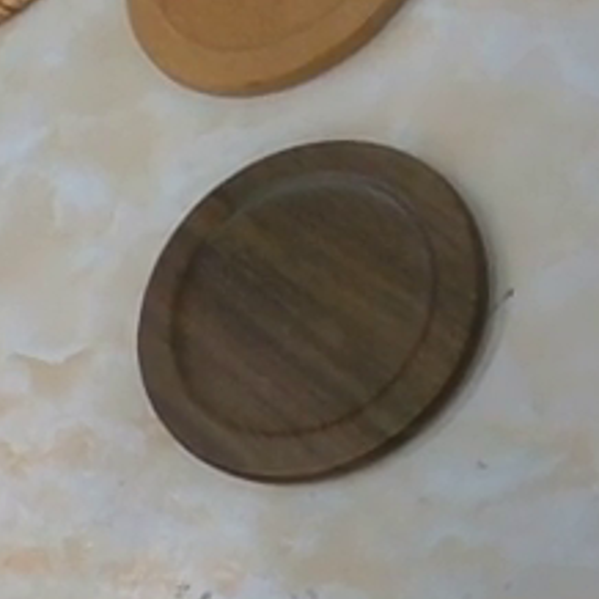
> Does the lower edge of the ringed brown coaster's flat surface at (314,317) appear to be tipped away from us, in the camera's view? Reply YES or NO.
NO
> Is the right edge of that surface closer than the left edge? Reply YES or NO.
YES
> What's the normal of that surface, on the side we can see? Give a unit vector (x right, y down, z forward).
[-0.35, -0.35, -0.87]
